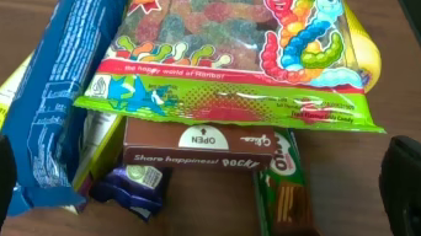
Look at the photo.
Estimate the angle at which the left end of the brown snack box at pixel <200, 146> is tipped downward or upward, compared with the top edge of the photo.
Upward by 3°
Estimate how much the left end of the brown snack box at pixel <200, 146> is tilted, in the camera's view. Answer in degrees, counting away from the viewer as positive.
-4
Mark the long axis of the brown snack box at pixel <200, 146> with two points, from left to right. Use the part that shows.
<124, 143> and <276, 150>
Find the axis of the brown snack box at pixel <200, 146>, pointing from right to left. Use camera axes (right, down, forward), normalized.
(-1.00, -0.04, -0.09)
